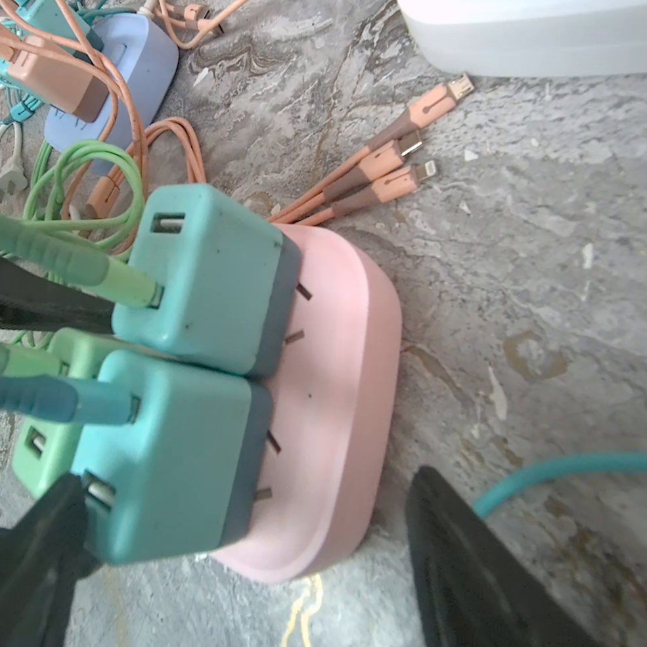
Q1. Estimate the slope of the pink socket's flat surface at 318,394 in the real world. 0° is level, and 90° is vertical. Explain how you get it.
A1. Normal (right, down, forward): (-0.36, -0.17, -0.92)
Up: (-0.48, -0.20, -0.86)
Result: 8 degrees

